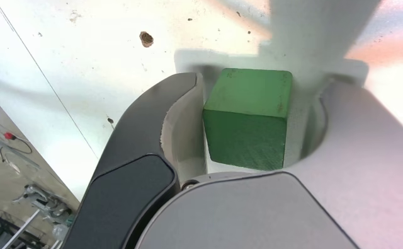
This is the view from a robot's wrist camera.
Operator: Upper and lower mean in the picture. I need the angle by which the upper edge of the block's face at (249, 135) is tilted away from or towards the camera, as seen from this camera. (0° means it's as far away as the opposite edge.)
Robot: towards by 42°
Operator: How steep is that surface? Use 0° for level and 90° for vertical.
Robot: 4°
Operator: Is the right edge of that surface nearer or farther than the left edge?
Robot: nearer
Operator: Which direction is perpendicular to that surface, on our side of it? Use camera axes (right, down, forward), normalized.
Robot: x=-0.32, y=0.63, z=-0.71
